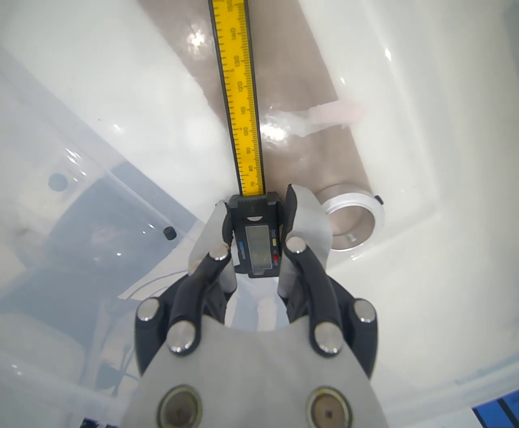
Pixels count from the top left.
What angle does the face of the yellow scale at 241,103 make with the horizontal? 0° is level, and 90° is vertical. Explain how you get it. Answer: Normal (right, down, forward): x=0.03, y=0.58, z=-0.81
Up: x=0.02, y=0.55, z=-0.84
Result: 2 degrees
